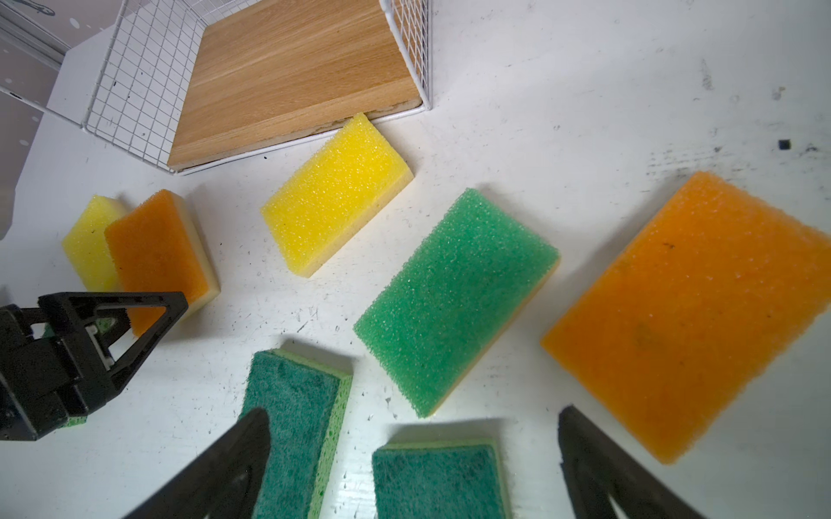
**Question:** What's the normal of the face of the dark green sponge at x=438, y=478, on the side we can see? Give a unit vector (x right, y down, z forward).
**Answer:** x=-0.34, y=-0.25, z=-0.91

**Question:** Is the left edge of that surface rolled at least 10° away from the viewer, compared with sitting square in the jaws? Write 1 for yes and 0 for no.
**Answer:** 1

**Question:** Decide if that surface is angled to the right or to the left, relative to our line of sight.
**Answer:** To the left.

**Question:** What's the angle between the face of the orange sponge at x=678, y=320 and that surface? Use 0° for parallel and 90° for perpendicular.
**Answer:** 1°.

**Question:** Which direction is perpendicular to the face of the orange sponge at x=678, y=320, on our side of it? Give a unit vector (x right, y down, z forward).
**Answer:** x=-0.35, y=-0.25, z=-0.90

